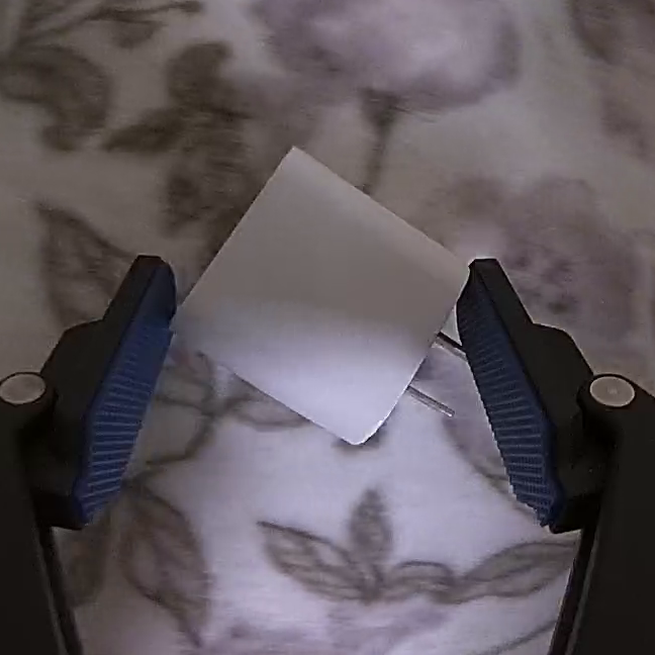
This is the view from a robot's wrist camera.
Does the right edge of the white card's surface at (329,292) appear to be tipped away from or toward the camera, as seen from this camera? away from the camera
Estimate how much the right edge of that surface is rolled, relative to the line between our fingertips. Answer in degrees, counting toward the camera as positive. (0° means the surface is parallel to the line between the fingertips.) -6
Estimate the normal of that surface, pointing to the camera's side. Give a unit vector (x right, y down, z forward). (0.15, -0.01, -0.99)
